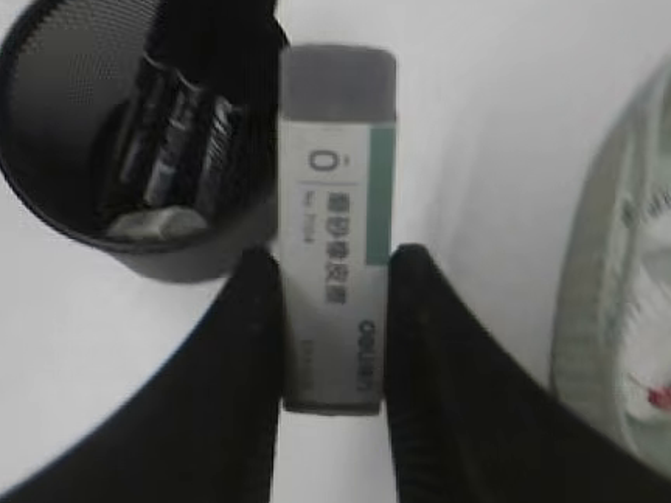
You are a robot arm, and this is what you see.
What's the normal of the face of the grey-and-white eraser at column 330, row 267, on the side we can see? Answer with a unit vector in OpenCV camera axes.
x=0.02, y=0.37, z=-0.93
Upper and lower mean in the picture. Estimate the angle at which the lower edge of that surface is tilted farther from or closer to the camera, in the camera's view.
23 degrees farther from the camera
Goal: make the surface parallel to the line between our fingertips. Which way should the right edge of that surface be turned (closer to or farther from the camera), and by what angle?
0 degrees
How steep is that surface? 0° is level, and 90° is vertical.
30 degrees
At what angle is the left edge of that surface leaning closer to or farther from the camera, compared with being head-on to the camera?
1 degree closer to the camera
